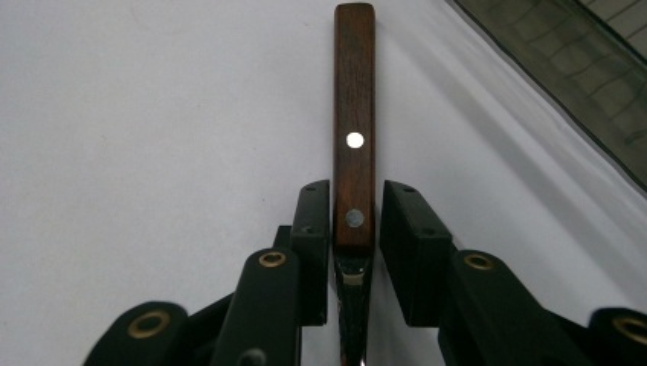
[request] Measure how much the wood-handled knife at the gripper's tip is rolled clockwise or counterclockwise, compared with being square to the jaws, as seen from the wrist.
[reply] clockwise by 2 deg
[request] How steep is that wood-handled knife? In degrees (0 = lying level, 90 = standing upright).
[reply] 4 deg
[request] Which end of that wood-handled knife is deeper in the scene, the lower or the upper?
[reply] the upper end
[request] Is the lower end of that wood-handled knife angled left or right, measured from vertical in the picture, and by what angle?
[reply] 0 deg
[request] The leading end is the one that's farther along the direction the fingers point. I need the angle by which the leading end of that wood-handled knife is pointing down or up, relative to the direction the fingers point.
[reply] up by 58 deg
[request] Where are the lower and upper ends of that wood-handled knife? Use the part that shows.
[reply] 352,365 and 354,3
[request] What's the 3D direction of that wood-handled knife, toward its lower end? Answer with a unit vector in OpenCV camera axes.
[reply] [-0.03, 0.97, -0.24]
